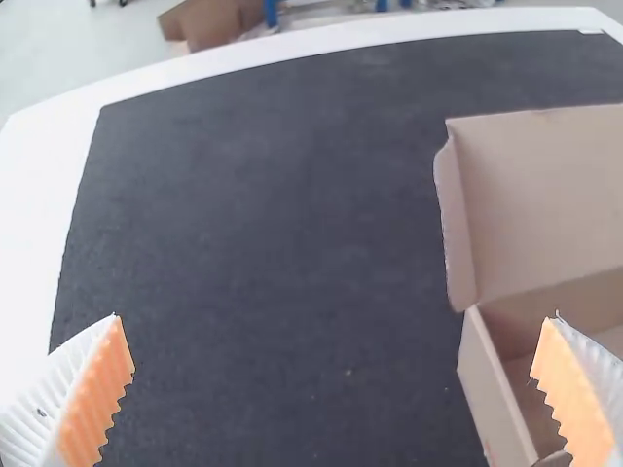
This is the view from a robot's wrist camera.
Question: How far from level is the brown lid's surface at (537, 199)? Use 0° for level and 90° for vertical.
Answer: 45°.

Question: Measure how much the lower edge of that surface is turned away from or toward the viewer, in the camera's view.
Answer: 6° toward the viewer.

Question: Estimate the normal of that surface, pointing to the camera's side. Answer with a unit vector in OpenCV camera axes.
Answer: [-0.01, -0.03, -1.00]

